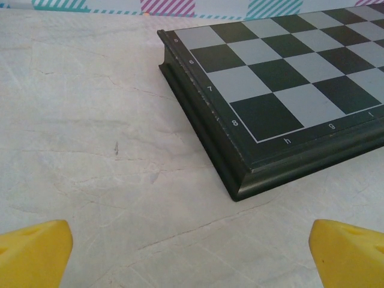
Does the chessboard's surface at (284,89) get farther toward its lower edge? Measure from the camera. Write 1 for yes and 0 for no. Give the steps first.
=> Normal (right, down, forward): x=0.07, y=-0.63, z=-0.78
Result: 0
